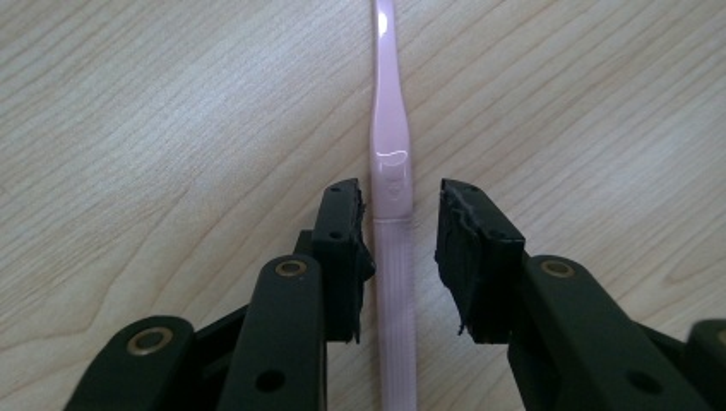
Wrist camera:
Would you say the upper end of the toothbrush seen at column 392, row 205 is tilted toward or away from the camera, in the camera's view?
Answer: Toward.
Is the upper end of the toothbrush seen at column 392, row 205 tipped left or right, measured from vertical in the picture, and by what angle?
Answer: 2 deg left.
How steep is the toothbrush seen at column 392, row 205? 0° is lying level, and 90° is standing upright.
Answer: 1 deg.
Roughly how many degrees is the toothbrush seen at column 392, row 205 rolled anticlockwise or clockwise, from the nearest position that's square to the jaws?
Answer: 3 deg anticlockwise.
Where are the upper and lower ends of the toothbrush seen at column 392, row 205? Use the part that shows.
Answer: column 384, row 0 and column 399, row 410
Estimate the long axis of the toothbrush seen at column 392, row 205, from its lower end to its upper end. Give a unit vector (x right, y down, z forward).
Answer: [-0.05, -0.98, -0.18]
